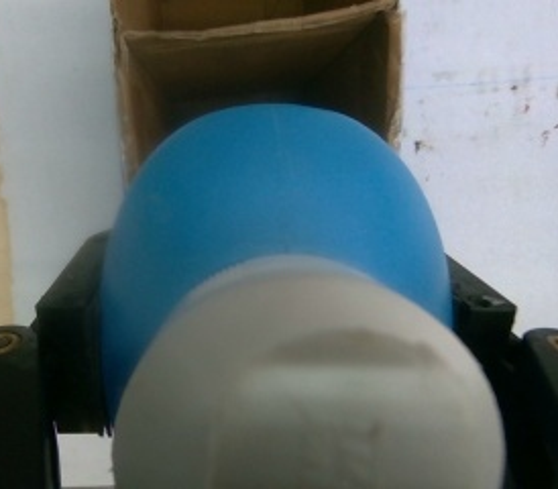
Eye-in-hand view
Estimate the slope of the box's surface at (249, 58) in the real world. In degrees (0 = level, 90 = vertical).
90°
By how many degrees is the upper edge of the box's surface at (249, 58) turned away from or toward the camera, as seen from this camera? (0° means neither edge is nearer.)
77° toward
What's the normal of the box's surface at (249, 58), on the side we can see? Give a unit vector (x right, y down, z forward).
(0.06, 0.98, 0.17)
